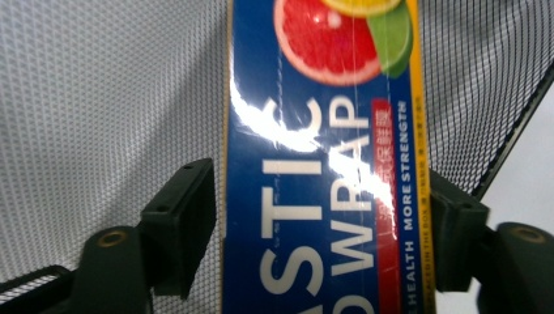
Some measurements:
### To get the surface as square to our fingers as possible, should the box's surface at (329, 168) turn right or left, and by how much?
Turn it 3 degrees left.

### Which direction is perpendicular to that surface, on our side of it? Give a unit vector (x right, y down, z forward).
x=0.06, y=-0.09, z=-0.99

